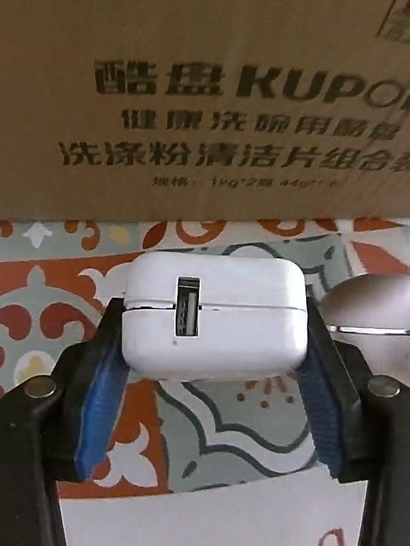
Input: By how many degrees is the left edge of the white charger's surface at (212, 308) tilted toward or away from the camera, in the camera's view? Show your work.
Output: Normal (right, down, forward): [0.08, -0.29, -0.95]
Result: toward the camera by 6 degrees
